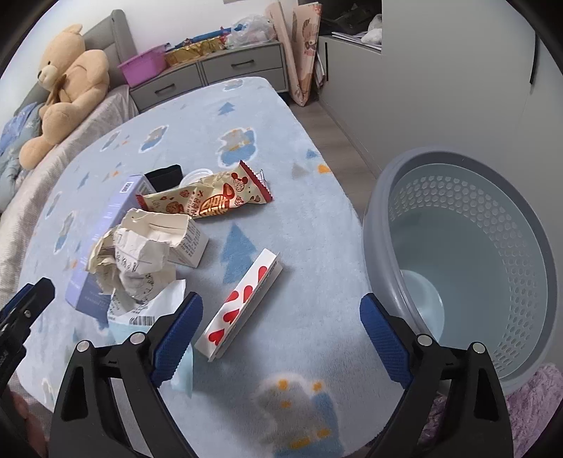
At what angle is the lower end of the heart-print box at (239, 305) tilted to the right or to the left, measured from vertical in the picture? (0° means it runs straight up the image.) Left by 35°.
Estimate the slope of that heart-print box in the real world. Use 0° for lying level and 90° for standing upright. 2°.
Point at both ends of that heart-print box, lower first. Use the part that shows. (202, 357) and (275, 253)
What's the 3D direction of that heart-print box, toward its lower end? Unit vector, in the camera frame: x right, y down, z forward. [-0.52, 0.72, -0.45]
